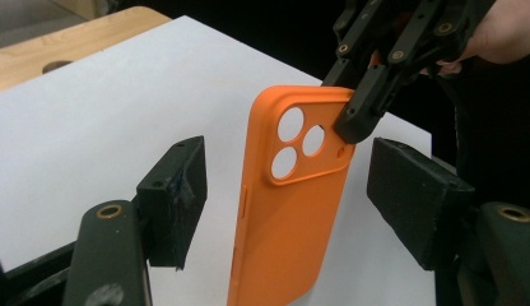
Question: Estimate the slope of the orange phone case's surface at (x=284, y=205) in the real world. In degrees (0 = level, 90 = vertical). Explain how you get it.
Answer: Normal (right, down, forward): [0.57, 0.38, -0.73]
Up: [0.27, -0.65, -0.71]
Result: 65°.

